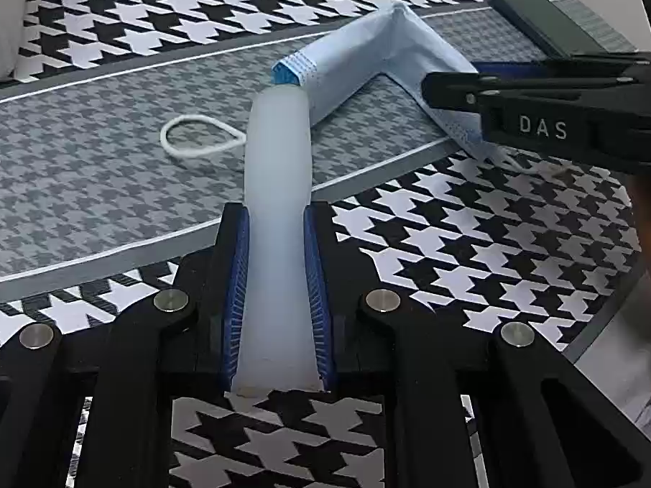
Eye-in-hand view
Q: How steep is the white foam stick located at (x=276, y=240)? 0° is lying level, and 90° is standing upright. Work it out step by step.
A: Ends: lower (x=277, y=394); upper (x=274, y=84)
Axis, upper to lower (right, down, forward): [0.08, 0.85, -0.51]
Up: [0.21, -0.47, -0.86]
Result: 3 deg
